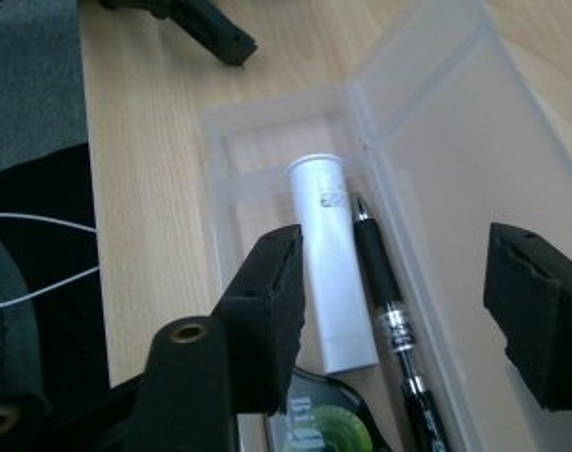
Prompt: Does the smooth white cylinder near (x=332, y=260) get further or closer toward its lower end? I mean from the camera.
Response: closer

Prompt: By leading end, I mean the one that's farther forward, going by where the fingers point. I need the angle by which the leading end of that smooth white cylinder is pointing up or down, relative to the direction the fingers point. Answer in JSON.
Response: {"direction": "up", "degrees": 51}

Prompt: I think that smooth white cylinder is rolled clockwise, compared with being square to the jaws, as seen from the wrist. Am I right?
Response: no

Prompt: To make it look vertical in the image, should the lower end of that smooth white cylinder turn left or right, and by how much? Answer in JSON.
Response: {"turn": "left", "degrees": 11}

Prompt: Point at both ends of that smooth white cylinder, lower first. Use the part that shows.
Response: (x=352, y=369) and (x=313, y=154)

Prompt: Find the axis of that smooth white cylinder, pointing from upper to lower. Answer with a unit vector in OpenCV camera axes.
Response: [0.13, 0.91, -0.39]

